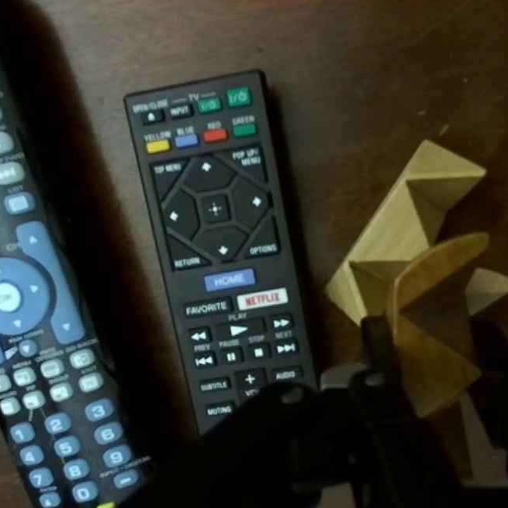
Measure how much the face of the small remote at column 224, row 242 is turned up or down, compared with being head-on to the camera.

Down by 6 degrees

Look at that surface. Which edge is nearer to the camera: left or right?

The right edge

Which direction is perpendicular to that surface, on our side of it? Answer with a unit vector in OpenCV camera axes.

x=-0.18, y=0.12, z=-0.98

